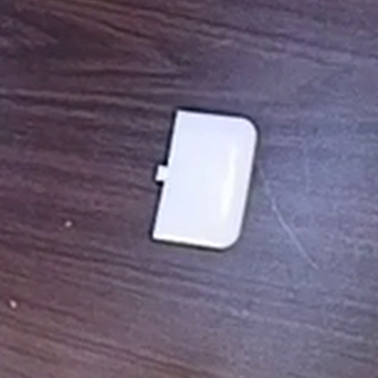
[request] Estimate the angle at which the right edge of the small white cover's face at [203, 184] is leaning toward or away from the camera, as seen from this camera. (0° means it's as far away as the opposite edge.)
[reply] 3 degrees toward the camera
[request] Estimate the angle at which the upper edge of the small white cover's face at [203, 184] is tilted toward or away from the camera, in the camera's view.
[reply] 7 degrees away from the camera
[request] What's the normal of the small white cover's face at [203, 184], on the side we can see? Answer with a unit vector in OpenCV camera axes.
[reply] x=-0.06, y=-0.12, z=-0.99
